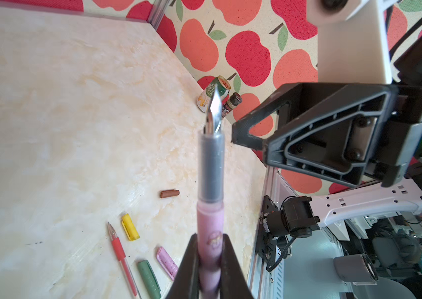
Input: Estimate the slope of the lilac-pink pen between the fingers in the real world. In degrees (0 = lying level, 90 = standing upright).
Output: 40°
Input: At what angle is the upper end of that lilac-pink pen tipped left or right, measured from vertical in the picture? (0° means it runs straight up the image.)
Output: 1° right
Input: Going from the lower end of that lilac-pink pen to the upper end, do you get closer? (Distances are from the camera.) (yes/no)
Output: yes
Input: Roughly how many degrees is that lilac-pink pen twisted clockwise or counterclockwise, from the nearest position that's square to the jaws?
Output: 1° clockwise
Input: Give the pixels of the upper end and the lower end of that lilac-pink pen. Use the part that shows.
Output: (213, 86) and (208, 298)
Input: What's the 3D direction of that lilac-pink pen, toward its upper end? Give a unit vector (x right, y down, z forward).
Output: x=0.02, y=-0.95, z=-0.30
